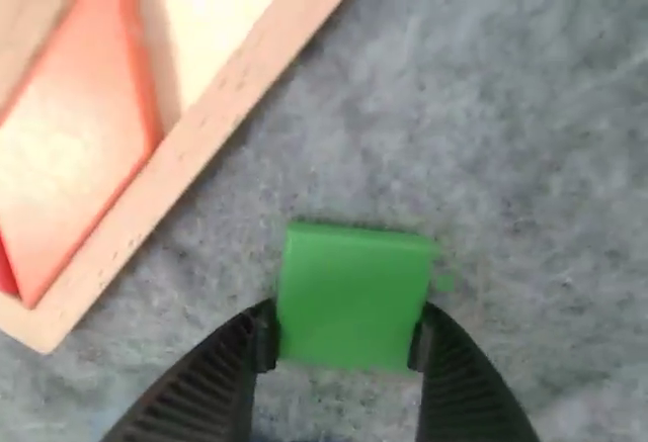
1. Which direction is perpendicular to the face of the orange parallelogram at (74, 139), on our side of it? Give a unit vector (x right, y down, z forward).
(0.05, 0.32, -0.95)
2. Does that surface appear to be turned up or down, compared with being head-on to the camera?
down
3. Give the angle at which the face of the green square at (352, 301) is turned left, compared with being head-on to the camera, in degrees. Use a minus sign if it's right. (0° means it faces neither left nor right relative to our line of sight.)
-4
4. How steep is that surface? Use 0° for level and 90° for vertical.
2 degrees
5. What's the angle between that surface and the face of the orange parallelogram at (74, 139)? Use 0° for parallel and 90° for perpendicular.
3 degrees
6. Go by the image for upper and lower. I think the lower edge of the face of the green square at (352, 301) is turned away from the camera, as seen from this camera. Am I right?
yes
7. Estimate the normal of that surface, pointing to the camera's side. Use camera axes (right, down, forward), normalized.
(0.01, 0.34, -0.94)
